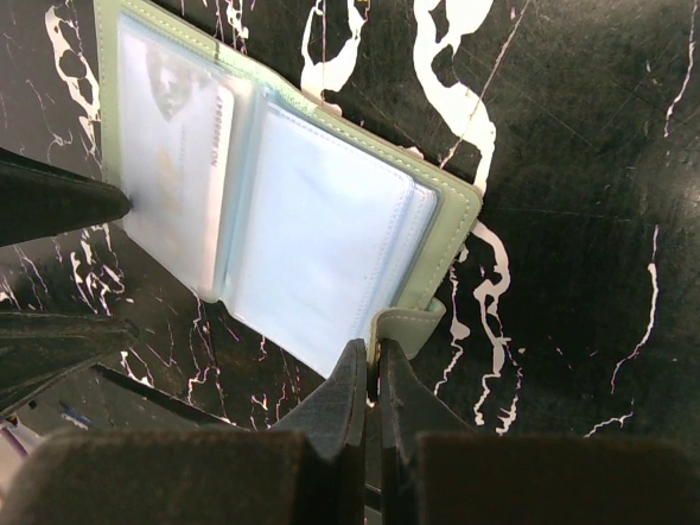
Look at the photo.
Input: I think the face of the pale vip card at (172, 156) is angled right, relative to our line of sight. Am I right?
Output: No
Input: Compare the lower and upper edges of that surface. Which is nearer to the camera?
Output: The upper edge
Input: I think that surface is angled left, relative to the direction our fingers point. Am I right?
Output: Yes
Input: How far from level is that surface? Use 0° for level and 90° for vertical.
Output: 3°
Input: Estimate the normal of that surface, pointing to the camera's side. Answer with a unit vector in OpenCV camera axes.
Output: (-0.56, 0.36, -0.75)
